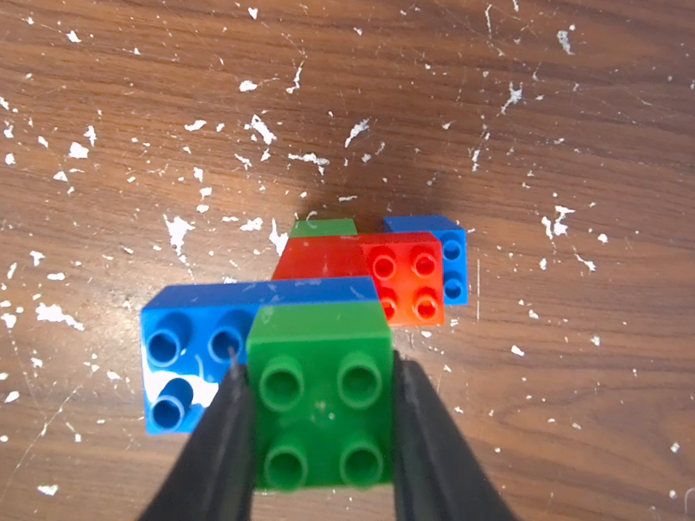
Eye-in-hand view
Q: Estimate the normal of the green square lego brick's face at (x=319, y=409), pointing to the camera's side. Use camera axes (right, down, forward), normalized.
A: (0.09, 0.12, -0.99)
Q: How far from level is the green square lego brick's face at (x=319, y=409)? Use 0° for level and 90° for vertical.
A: 8°.
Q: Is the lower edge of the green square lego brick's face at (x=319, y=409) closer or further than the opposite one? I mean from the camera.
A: Further.
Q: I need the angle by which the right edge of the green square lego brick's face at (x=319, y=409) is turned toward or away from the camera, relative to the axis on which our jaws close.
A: 0°.
